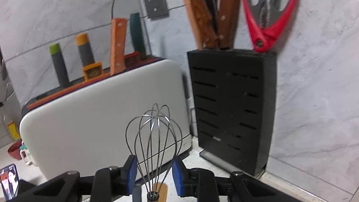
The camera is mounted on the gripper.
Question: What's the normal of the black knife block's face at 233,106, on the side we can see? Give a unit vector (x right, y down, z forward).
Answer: (-0.75, 0.35, -0.56)

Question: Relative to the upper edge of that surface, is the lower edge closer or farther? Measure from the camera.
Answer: farther

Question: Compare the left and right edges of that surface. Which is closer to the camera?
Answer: right

